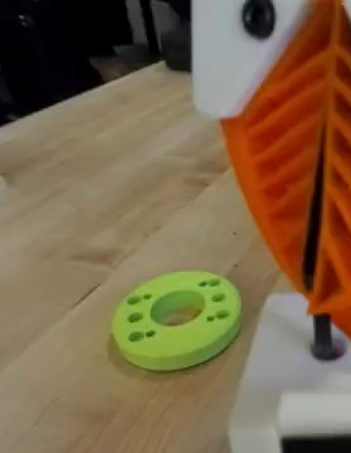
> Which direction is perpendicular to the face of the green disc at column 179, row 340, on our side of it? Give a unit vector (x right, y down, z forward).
x=-0.16, y=-0.81, z=-0.56
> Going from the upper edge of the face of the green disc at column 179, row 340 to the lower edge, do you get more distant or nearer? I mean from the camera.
nearer
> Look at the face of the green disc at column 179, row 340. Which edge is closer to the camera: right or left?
right
